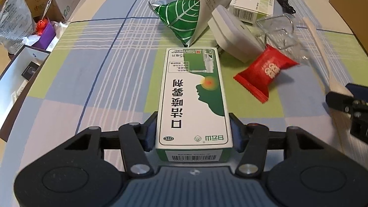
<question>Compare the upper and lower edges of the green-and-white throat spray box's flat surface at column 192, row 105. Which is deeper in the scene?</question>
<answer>the upper edge</answer>
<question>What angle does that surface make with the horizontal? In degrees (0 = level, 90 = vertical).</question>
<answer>5°</answer>
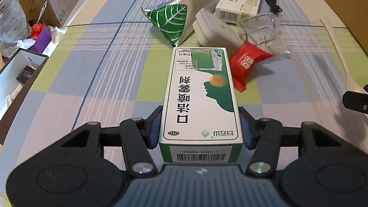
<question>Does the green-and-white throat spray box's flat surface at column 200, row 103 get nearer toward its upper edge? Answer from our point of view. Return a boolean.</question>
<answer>false</answer>
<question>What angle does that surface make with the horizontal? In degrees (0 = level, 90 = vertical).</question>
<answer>10°</answer>
